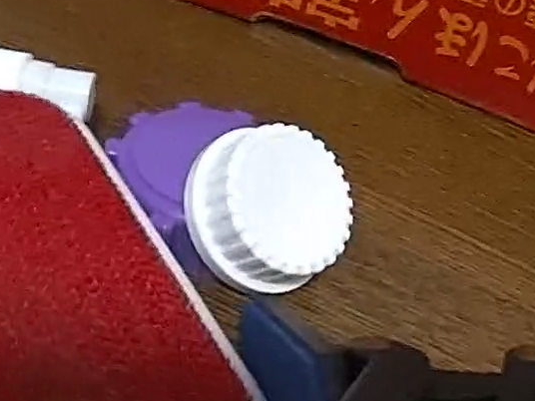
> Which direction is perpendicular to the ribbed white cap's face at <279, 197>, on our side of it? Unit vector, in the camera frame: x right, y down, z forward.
(0.38, -0.33, -0.86)
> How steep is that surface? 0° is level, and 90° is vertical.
27 degrees
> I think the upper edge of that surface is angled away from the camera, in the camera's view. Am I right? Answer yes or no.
Yes
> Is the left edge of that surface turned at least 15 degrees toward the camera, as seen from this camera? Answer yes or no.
Yes
